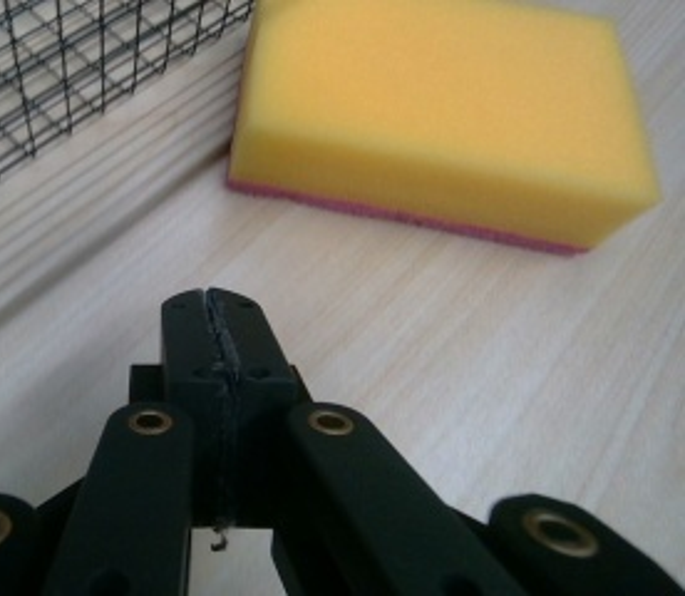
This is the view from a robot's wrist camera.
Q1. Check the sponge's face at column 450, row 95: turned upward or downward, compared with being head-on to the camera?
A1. Up.

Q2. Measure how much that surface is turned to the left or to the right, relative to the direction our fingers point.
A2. 5° right.

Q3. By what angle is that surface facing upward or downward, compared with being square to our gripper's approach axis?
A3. 42° up.

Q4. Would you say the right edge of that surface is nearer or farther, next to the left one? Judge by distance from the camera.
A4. Farther.

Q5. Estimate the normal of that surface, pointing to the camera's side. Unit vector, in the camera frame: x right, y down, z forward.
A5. [0.36, -0.39, -0.85]

